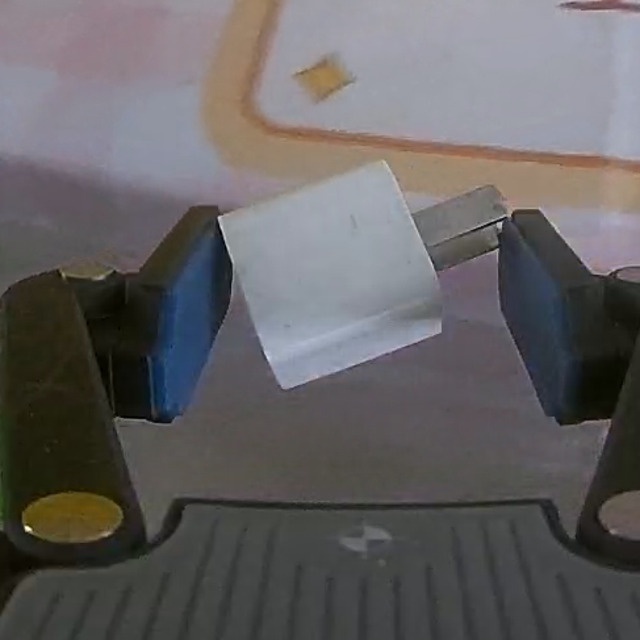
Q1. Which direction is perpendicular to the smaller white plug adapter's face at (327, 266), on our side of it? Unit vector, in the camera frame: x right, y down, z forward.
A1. x=-0.12, y=-0.23, z=-0.96

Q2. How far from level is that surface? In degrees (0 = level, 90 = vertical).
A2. 8 degrees

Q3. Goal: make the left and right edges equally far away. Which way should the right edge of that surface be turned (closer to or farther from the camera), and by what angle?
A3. Turn it 7 degrees farther from the camera

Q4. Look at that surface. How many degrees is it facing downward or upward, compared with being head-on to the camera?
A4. 17 degrees up

